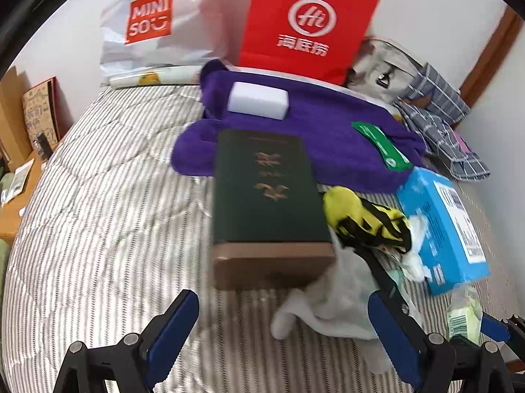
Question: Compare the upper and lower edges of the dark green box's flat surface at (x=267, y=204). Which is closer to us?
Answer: lower

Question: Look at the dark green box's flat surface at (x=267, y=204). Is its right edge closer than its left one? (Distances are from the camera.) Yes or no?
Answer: no

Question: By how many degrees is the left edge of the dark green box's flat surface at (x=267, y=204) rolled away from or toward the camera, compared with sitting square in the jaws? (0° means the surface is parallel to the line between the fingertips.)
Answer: toward by 14°

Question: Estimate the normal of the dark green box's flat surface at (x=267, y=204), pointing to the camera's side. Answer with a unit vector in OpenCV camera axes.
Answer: [0.17, -0.62, -0.77]

